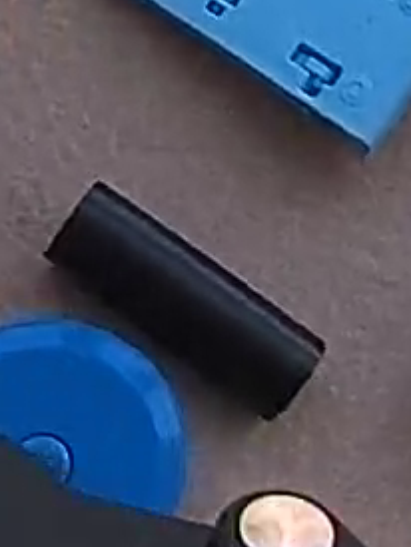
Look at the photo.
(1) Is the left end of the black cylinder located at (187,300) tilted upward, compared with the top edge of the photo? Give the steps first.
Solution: Ends: left (69,215); right (304,385)
Result: Yes.
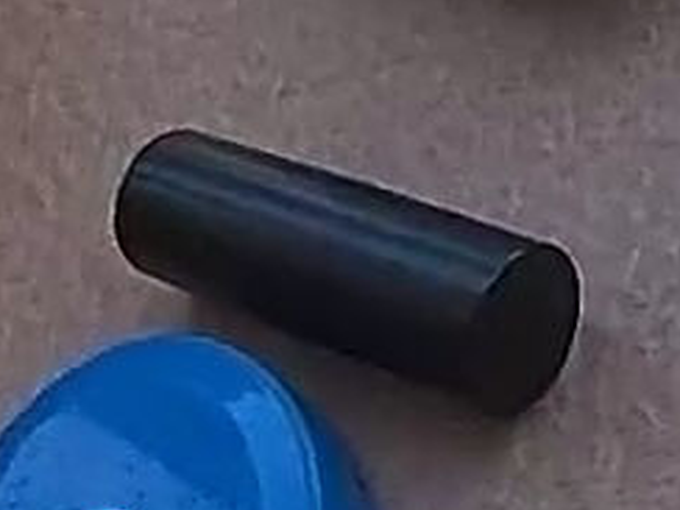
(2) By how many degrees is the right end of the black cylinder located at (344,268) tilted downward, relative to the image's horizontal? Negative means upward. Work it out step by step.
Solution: Ends: right (570,355); left (119,182)
Result: 21
